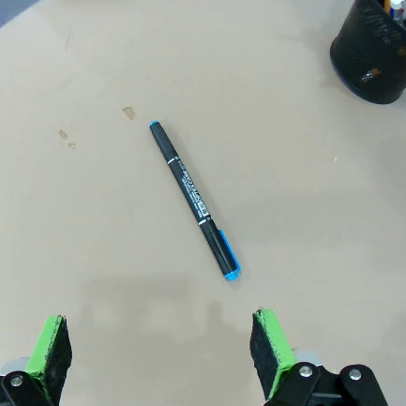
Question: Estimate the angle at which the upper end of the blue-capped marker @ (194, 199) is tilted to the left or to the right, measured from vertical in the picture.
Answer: left by 28 deg

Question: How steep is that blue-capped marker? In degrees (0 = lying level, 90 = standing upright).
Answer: 0 deg

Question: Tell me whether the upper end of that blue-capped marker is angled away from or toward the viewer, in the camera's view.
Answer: away

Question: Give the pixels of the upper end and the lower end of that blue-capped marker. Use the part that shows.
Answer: (151, 122) and (235, 278)

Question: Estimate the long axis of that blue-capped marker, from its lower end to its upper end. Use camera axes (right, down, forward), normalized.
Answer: [-0.47, -0.87, 0.15]

